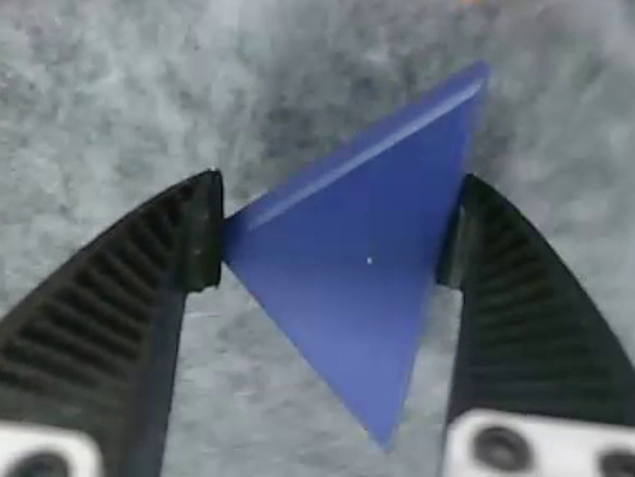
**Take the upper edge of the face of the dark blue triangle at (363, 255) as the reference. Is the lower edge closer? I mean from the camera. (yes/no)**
no

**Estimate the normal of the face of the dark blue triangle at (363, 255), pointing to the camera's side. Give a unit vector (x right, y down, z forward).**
(0.06, 0.59, -0.80)

